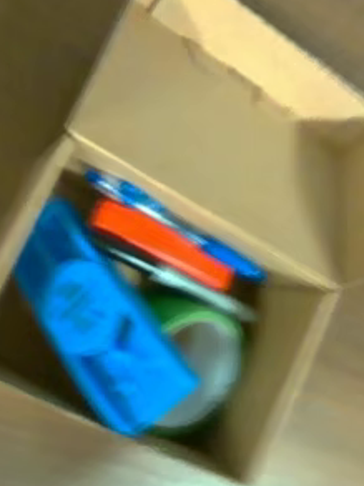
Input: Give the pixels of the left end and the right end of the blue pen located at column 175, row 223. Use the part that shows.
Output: column 87, row 168 and column 263, row 278
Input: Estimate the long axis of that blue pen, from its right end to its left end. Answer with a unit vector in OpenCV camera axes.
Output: (-0.77, -0.47, -0.43)
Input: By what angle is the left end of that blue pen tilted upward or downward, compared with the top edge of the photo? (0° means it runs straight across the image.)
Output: 32° up
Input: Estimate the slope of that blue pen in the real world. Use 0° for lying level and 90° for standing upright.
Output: 6°
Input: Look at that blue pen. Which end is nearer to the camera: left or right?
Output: left
